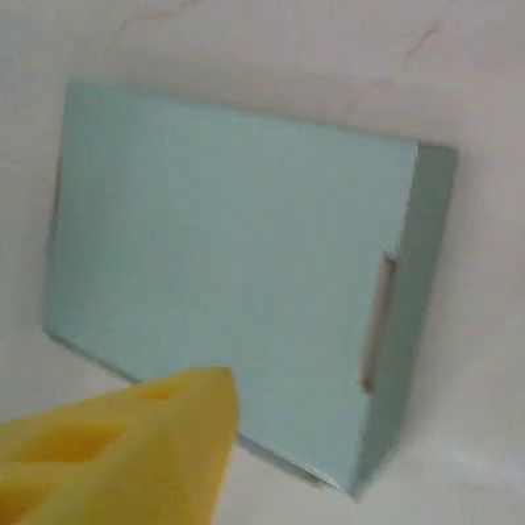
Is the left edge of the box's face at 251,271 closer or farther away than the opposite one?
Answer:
farther away
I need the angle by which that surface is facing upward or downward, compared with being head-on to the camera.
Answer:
8 deg down
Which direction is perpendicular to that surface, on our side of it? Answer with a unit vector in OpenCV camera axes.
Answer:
[-0.67, 0.09, -0.74]
